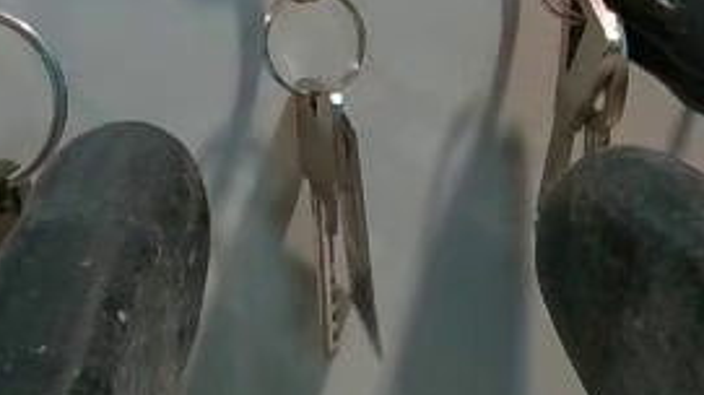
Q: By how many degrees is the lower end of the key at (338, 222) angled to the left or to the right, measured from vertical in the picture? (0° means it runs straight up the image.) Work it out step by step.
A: Ends: lower (354, 357); upper (323, 91)
Result: to the right by 6°
